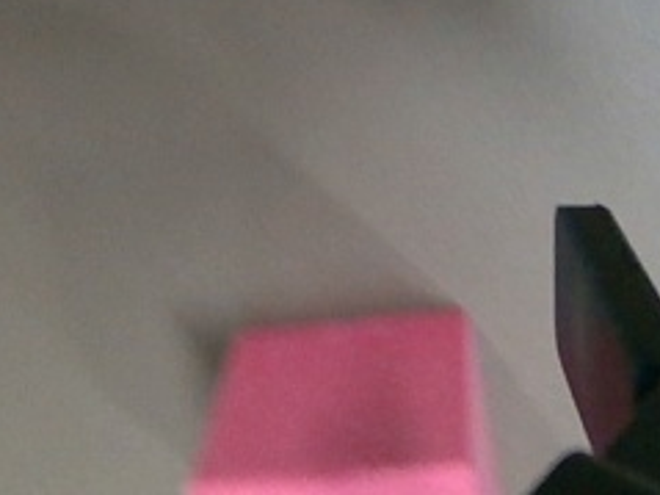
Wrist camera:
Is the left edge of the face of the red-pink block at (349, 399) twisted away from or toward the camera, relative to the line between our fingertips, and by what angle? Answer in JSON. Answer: {"direction": "away", "degrees": 10}
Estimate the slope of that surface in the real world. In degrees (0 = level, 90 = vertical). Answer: 89°.
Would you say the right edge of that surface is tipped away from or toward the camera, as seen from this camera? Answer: Toward.
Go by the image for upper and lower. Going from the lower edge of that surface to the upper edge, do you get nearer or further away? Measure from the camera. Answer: Further away.
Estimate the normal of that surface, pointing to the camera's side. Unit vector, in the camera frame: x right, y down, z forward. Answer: (-0.18, -0.88, -0.43)
